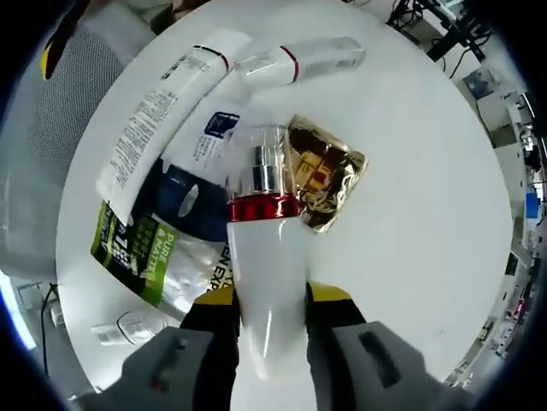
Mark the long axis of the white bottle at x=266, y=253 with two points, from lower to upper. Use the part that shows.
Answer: x=277, y=377 and x=258, y=126
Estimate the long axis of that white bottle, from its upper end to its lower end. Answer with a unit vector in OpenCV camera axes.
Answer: (0.07, 0.99, -0.10)
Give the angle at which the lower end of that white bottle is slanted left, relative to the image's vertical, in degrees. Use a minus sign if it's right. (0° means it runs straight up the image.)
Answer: -4
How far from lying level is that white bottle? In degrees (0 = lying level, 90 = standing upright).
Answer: 4 deg
